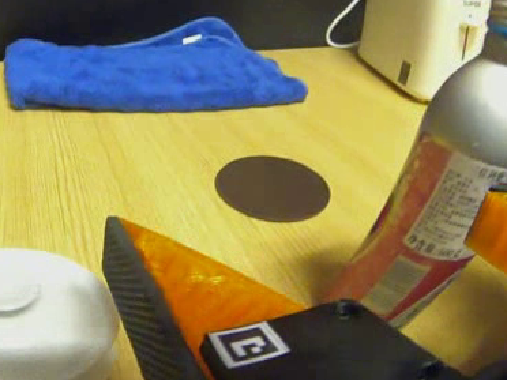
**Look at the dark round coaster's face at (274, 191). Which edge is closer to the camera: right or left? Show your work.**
Normal (right, down, forward): x=0.18, y=-0.78, z=-0.60
Result: the left edge

